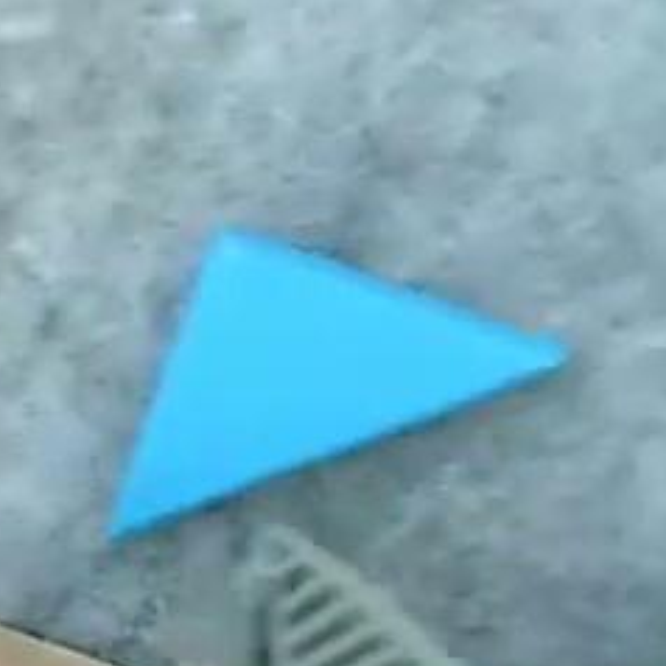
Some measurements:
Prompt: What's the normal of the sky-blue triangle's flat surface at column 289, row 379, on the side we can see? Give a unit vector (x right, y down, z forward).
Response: [0.00, 0.23, -0.97]

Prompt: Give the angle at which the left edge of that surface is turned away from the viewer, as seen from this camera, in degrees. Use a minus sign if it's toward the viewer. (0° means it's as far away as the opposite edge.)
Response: 2

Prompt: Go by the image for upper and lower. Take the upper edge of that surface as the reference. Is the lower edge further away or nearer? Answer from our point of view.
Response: further away

